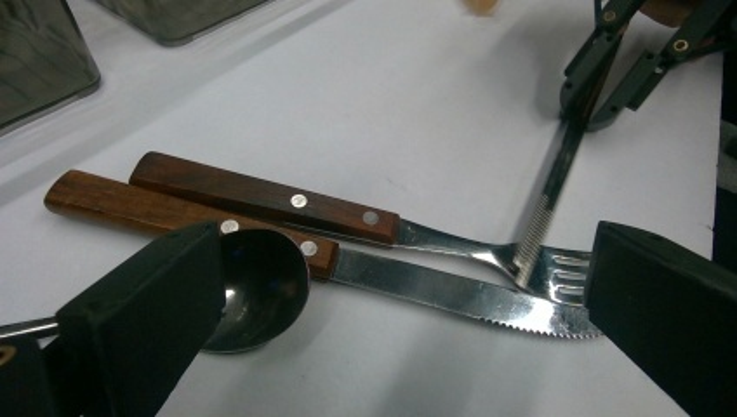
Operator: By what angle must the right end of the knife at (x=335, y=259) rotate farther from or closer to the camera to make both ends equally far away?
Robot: turn it closer to the camera by 2 deg
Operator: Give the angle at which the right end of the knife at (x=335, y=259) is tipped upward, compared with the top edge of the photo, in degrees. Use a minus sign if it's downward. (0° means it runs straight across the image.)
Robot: -17
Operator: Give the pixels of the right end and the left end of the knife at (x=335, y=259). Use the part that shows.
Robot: (x=599, y=336) and (x=55, y=175)
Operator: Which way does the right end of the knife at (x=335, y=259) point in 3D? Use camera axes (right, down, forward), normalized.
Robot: (0.95, 0.29, 0.07)
